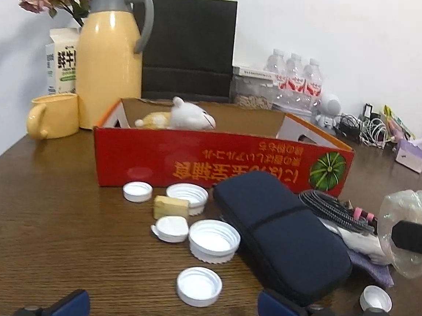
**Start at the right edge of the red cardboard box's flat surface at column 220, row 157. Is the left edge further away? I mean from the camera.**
No.

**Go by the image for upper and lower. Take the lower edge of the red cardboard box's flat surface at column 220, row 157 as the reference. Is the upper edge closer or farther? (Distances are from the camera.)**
Closer.

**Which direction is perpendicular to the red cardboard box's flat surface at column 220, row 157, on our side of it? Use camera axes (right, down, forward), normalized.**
(0.18, 0.39, -0.90)

